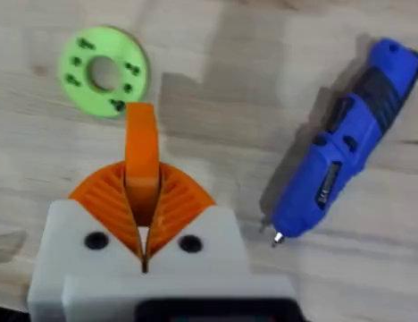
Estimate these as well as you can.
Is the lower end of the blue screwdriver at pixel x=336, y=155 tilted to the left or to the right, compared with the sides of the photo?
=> to the left
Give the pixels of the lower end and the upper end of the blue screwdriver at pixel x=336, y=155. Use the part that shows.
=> x=274, y=247 and x=410, y=45
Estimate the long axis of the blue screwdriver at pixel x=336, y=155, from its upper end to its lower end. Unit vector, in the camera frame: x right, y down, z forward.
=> x=-0.44, y=0.86, z=0.27
